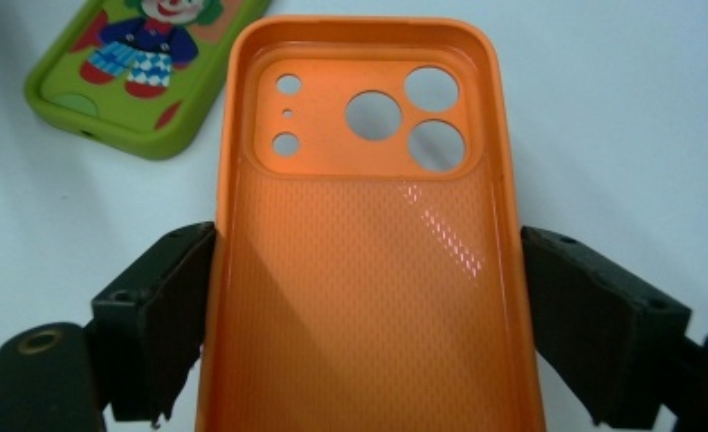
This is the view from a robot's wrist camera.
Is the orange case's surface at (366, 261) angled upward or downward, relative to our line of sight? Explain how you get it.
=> Normal (right, down, forward): x=0.05, y=-0.28, z=-0.96
Result: upward
